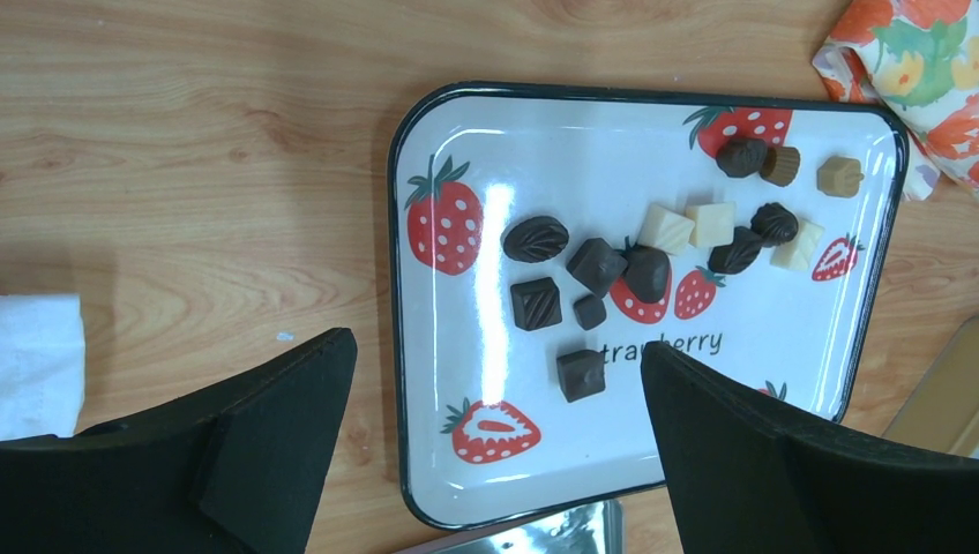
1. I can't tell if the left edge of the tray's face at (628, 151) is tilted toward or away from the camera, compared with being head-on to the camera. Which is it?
toward the camera
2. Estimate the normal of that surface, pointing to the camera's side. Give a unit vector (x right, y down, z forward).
x=0.28, y=0.28, z=-0.92
